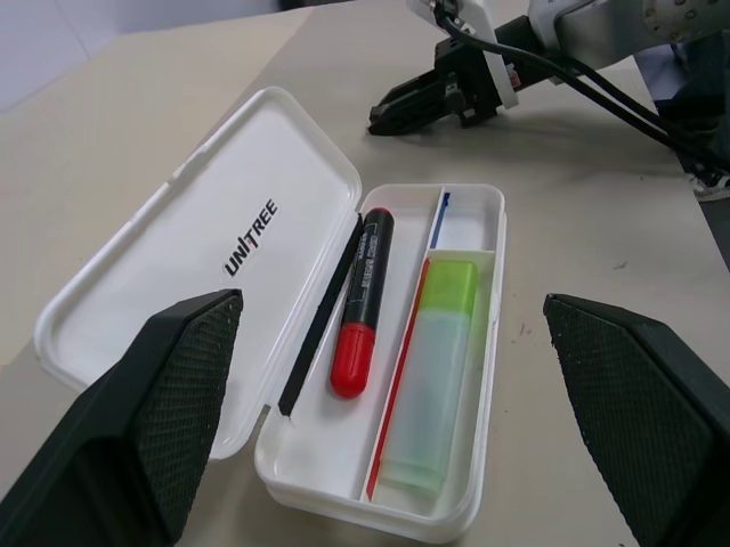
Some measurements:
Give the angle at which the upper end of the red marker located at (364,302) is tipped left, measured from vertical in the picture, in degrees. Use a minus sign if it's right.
-10
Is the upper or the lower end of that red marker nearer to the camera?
lower
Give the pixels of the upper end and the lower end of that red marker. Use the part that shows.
(381,208) and (346,398)
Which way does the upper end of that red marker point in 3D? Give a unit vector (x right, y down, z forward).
(0.14, -0.71, 0.69)
